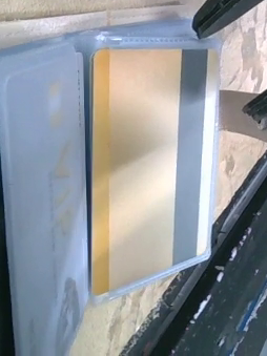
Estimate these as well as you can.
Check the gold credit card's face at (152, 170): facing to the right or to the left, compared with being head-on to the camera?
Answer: Right
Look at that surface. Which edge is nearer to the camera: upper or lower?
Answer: Upper
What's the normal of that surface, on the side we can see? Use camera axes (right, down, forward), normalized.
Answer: [0.60, 0.34, -0.73]
